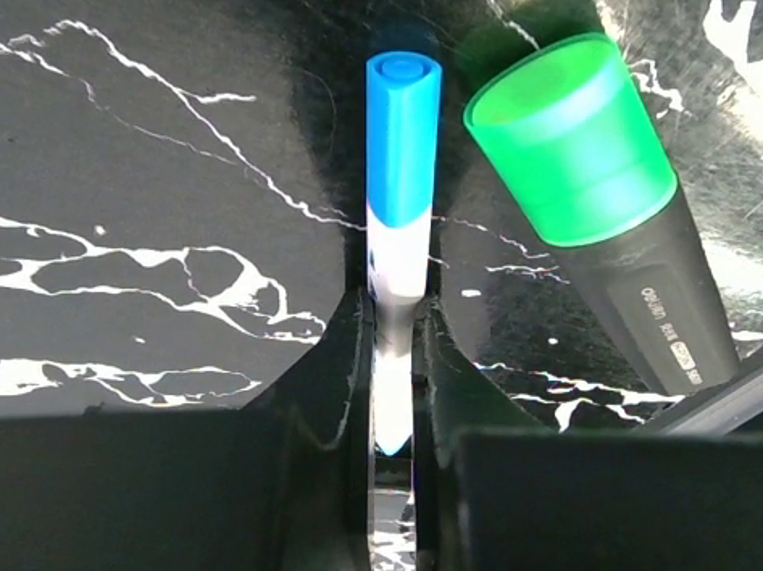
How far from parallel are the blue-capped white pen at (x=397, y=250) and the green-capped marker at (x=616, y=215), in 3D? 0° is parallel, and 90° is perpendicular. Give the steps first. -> Ends: upper (x=404, y=52); lower (x=391, y=454)
Axis, lower to upper (right, down, forward): x=0.00, y=-0.66, z=-0.75
Other ends: upper (x=537, y=52); lower (x=699, y=390)
Other axis, lower to upper: x=-0.53, y=-0.54, z=-0.66
Result: 32 degrees
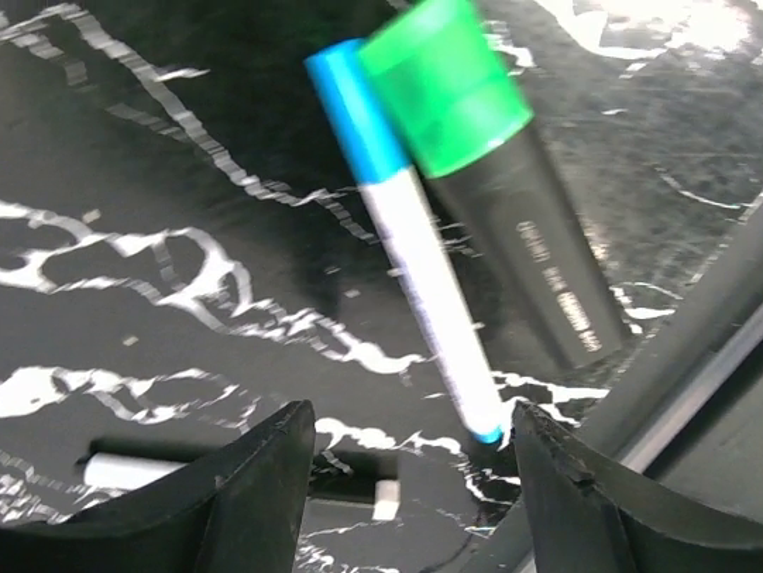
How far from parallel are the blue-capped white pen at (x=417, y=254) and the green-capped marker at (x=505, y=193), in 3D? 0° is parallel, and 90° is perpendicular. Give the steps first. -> Ends: lower (x=494, y=442); upper (x=332, y=46)
Axis, upper to lower (right, down, forward): x=0.38, y=0.81, z=0.44
Other ends: upper (x=399, y=14); lower (x=602, y=357)
Other axis, lower to upper: x=-0.58, y=-0.71, z=-0.39
Result: 13 degrees
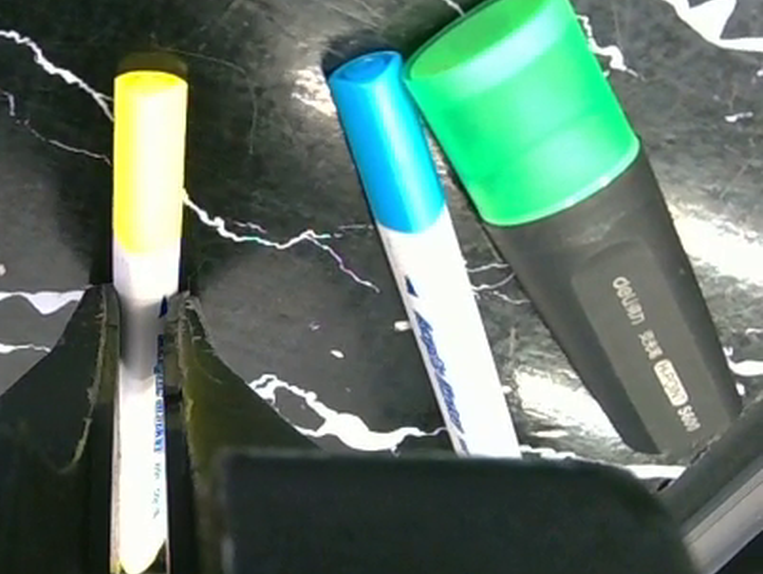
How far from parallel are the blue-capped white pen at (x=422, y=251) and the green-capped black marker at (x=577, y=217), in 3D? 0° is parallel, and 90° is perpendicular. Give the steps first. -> Ends: lower (x=491, y=460); upper (x=358, y=57)
Axis, upper to lower (right, down, forward): x=0.26, y=0.74, z=0.62
Other ends: upper (x=473, y=10); lower (x=695, y=452)
Other axis, lower to upper: x=-0.44, y=-0.65, z=-0.63
Result: 11 degrees
